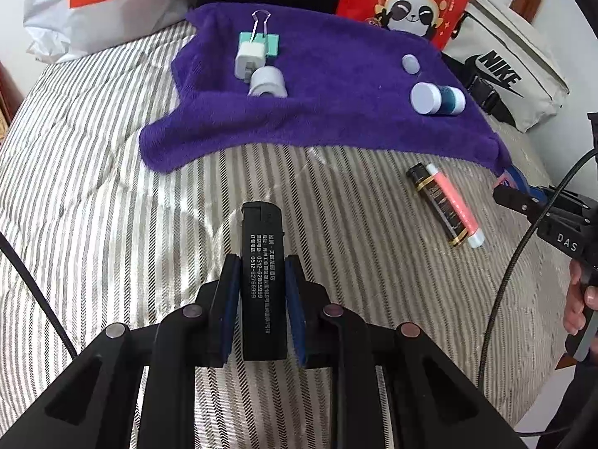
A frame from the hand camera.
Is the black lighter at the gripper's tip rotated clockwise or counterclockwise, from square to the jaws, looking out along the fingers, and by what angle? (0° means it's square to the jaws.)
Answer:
1 degree clockwise
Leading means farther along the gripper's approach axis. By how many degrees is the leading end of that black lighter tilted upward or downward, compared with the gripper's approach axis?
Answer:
46 degrees upward
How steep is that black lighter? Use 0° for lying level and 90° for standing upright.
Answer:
1 degree
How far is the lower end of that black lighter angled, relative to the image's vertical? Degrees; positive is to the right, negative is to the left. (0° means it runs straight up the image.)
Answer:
0
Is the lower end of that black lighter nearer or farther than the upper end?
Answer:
nearer
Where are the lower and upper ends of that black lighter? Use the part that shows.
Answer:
x=263, y=361 and x=264, y=201
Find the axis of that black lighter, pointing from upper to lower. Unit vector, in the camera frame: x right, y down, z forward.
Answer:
[0.06, 0.93, -0.37]
